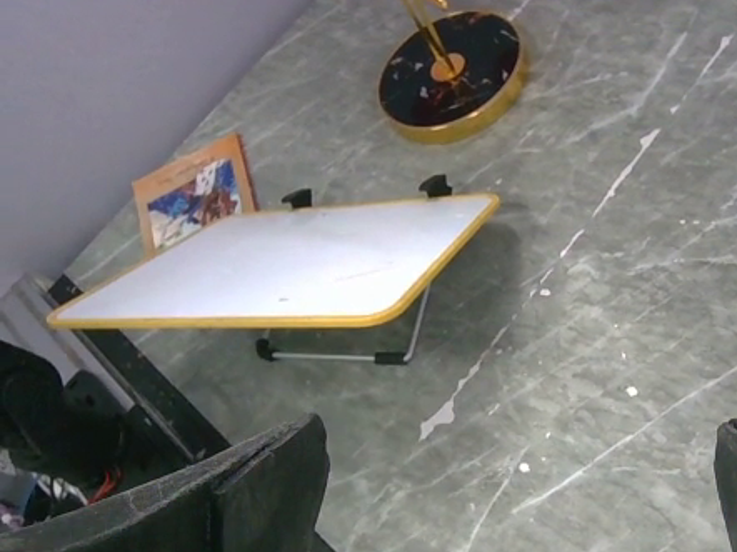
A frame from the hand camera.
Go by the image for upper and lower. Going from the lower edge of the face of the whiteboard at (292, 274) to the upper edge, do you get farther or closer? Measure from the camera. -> farther
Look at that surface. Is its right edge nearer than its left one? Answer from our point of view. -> yes
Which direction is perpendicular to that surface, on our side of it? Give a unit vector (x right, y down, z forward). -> [-0.28, -0.89, -0.35]
